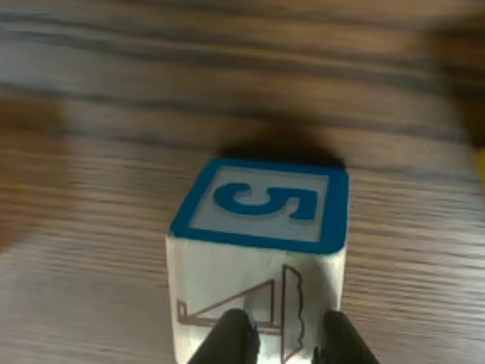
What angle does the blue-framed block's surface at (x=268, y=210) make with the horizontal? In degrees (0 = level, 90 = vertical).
87 deg
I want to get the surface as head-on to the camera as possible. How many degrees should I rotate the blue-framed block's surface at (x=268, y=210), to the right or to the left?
turn it left by 2 deg
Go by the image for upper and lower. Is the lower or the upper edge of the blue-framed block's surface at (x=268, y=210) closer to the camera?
lower
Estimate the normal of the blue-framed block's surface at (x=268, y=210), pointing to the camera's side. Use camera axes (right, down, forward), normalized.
(0.00, -0.84, -0.54)
